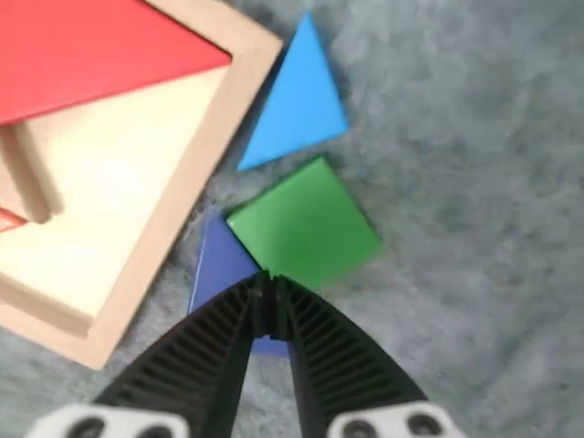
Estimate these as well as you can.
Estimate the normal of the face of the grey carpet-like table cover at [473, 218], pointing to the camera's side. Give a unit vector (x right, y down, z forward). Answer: x=-0.03, y=0.33, z=-0.94
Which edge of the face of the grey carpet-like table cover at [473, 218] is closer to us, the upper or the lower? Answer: Upper
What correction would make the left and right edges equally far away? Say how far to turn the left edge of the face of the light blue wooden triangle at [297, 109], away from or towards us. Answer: Turn it towards us by 3°
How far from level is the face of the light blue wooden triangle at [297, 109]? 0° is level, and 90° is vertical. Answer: 4°
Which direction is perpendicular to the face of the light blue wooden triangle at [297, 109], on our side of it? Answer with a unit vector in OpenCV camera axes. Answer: x=-0.07, y=0.36, z=-0.93
